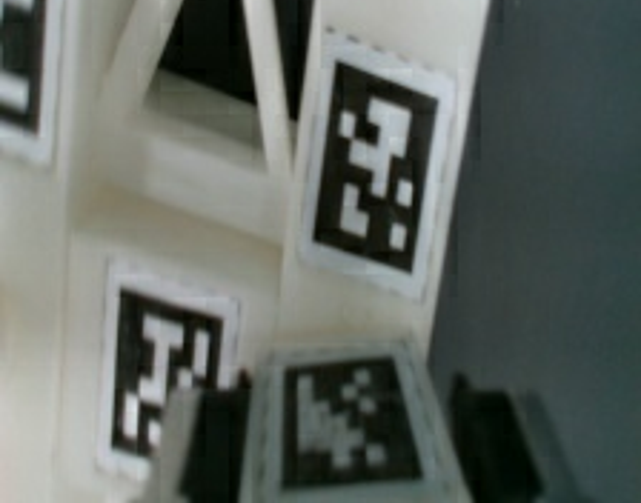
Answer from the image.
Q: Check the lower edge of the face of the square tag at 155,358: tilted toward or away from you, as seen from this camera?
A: away from me
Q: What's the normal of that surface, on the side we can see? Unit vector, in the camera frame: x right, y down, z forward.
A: [0.03, 0.35, -0.94]
